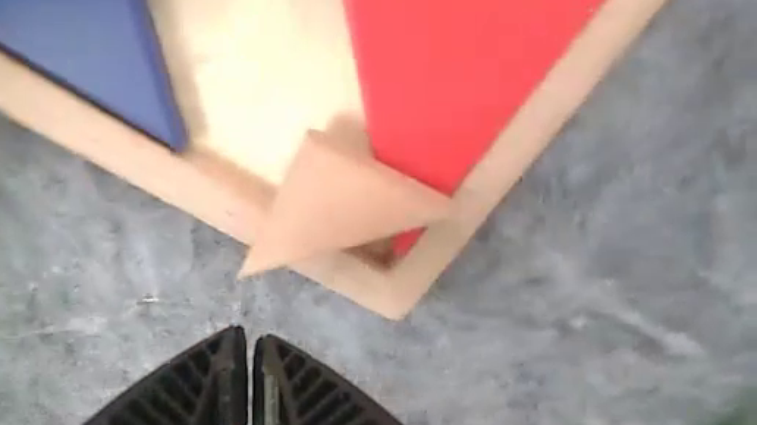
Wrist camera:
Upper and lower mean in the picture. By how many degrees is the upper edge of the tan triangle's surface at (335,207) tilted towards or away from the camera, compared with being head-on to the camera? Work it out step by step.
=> Normal (right, down, forward): x=-0.18, y=0.14, z=-0.97
Result: 8° towards
